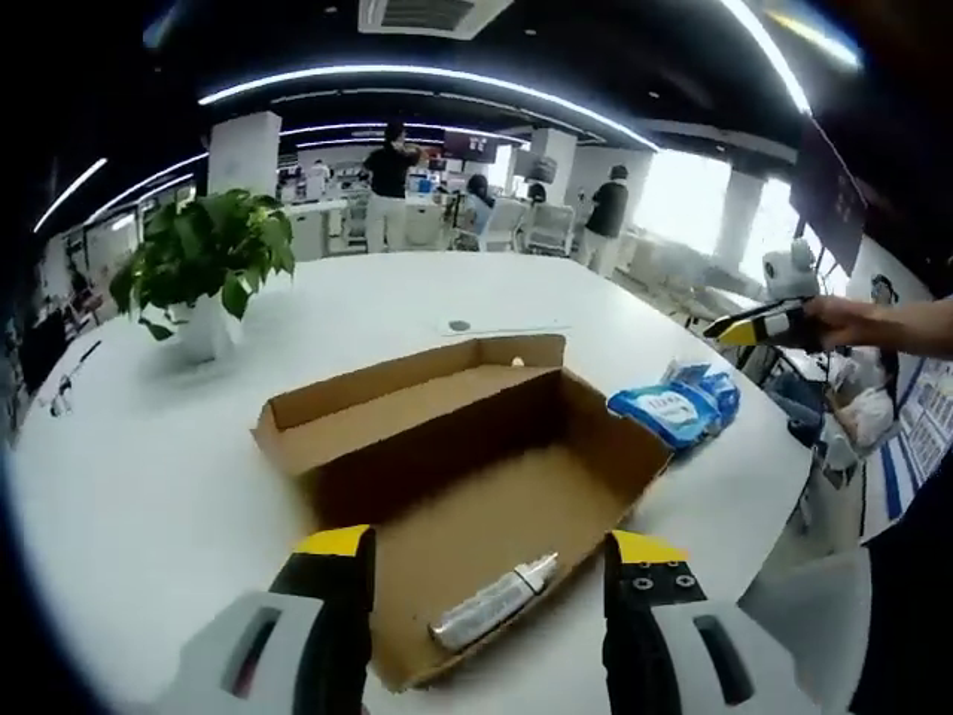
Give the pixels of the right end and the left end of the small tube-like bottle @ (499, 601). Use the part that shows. (558, 555) and (436, 641)
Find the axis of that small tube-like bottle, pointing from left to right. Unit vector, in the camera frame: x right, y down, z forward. [0.79, -0.22, 0.58]
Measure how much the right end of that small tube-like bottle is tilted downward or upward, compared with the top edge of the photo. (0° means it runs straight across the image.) 36 deg up
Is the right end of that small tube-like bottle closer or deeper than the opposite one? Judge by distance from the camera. Deeper
